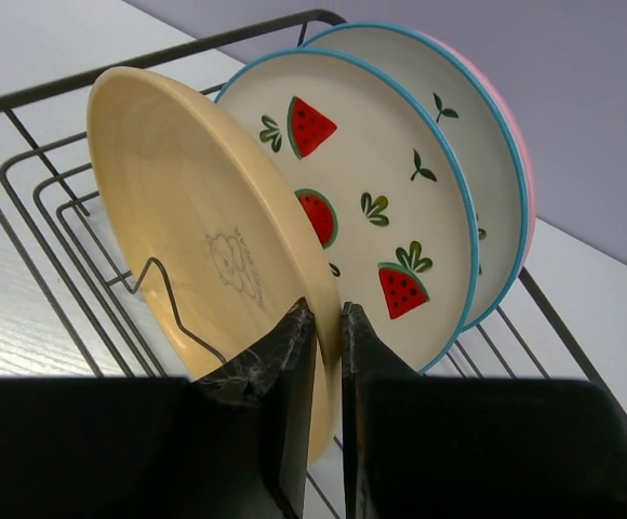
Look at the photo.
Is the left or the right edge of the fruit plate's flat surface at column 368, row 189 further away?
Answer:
the left edge
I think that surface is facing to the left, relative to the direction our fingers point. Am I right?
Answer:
yes
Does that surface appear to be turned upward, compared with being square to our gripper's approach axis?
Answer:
yes
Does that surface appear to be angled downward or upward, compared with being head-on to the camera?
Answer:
downward
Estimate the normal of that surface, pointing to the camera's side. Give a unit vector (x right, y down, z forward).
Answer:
x=-0.63, y=0.35, z=-0.69
